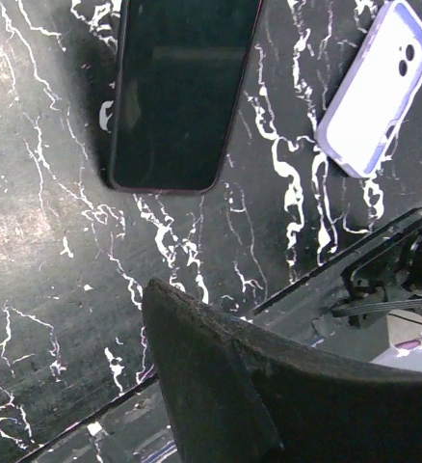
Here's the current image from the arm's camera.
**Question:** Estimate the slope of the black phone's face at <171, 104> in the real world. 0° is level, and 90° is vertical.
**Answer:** 39°

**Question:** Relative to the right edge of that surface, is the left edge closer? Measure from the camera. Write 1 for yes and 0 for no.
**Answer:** 1

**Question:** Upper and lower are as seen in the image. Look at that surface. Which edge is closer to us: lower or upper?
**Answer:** Upper

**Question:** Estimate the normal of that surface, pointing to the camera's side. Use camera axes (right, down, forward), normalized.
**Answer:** x=0.25, y=0.61, z=-0.75

